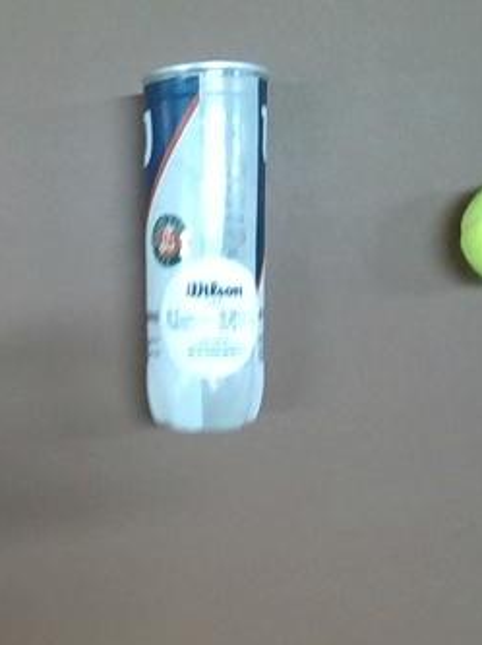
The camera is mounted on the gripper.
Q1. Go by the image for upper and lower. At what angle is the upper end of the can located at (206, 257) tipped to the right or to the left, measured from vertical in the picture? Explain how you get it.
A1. Ends: upper (213, 62); lower (200, 431)
Result: 2 deg to the right

